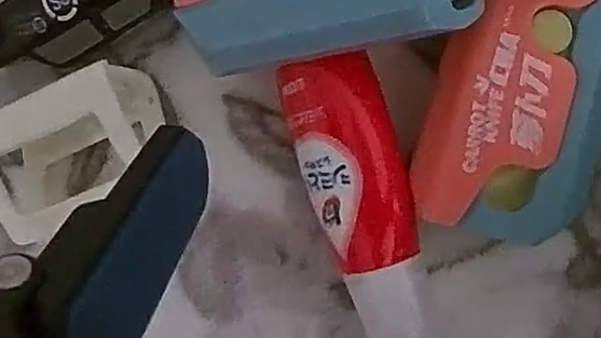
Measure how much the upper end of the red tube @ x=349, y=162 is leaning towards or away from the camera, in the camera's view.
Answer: Towards by 1 deg.
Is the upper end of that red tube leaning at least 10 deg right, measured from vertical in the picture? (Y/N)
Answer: N
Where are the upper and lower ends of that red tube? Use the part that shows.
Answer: x=315, y=54 and x=385, y=269
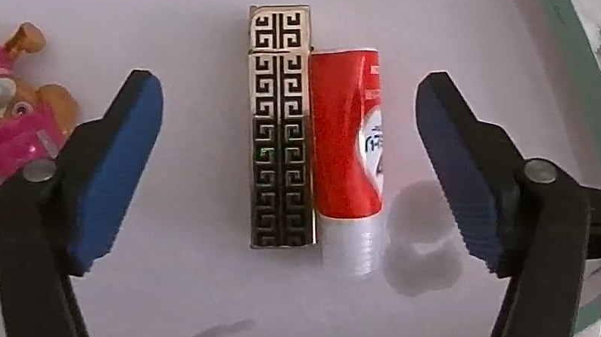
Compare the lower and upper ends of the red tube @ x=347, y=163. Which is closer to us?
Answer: Upper.
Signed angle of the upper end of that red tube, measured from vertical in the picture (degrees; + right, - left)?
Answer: -2
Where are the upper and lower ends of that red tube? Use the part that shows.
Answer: x=343, y=50 and x=349, y=275
